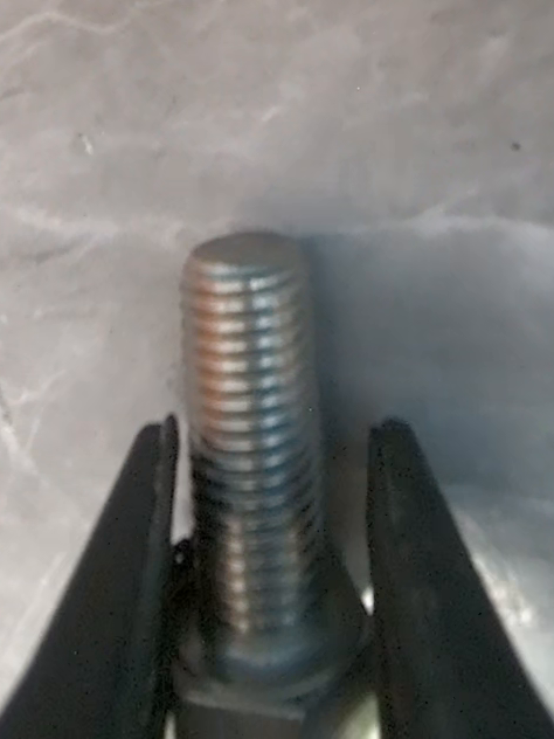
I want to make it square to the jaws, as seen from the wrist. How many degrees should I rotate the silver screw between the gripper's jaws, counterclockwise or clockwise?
Turn it 5° clockwise.
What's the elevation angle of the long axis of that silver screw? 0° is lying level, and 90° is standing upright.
8°.
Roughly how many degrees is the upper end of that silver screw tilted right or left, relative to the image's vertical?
4° left.
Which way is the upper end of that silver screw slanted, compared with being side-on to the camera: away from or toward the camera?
Toward.
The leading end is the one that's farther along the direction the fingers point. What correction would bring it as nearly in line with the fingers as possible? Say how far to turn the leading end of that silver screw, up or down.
Turn it 59° down.
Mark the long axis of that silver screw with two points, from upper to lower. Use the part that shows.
(243, 233) and (277, 685)
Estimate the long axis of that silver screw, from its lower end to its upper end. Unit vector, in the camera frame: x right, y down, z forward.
x=-0.09, y=-0.94, z=-0.32
